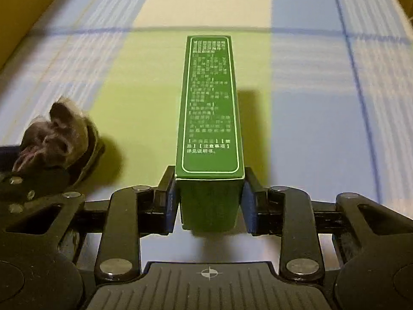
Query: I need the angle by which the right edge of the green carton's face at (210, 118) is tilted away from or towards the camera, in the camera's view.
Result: 0°
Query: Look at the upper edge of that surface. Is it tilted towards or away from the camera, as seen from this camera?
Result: away
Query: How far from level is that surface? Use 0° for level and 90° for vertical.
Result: 8°
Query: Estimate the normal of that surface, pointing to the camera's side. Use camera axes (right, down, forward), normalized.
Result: x=-0.01, y=-0.60, z=-0.80
